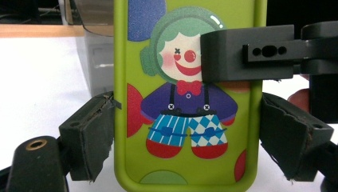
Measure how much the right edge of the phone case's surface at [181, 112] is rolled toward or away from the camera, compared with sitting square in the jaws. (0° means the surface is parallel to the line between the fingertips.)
1 deg toward.

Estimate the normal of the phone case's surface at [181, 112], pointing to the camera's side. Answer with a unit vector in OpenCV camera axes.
x=-0.03, y=0.06, z=-1.00

